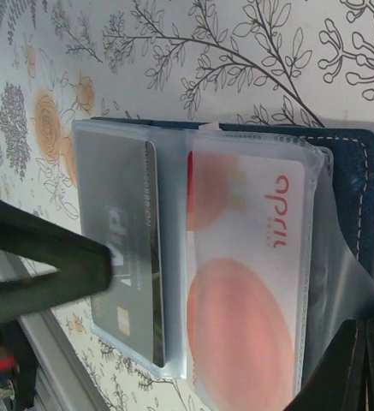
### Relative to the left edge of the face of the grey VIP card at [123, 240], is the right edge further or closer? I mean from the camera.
closer

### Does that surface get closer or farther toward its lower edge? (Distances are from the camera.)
farther

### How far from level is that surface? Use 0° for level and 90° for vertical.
3°

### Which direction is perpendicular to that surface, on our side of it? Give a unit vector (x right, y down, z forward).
(-0.83, 0.15, -0.53)

